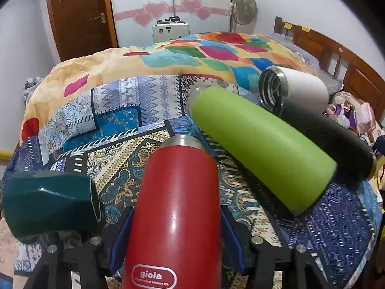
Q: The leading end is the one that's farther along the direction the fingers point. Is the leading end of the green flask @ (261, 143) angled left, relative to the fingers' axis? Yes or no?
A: yes
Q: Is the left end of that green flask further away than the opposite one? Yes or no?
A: yes
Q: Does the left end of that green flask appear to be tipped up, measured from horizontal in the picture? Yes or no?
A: yes
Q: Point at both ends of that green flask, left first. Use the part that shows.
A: (195, 98) and (318, 197)
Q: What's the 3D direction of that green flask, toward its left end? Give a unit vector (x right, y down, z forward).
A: (-0.58, -0.56, 0.59)
